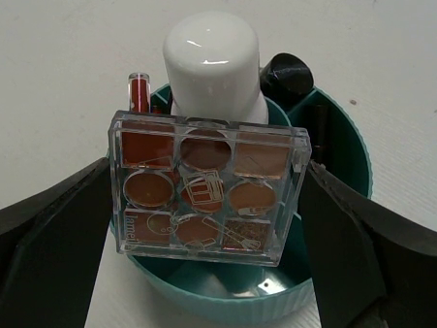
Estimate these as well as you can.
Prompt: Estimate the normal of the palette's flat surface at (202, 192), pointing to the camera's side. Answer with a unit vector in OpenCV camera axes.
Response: (-0.01, 0.52, -0.85)

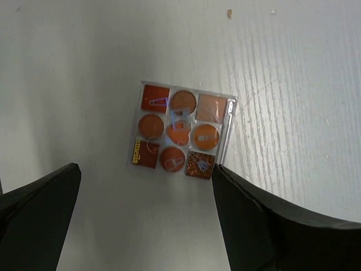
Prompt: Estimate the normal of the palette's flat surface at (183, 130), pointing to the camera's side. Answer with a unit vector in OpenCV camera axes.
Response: (-0.07, 0.10, -0.99)

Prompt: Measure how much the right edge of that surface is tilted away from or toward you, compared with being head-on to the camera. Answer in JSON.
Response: {"direction": "toward", "degrees": 3}

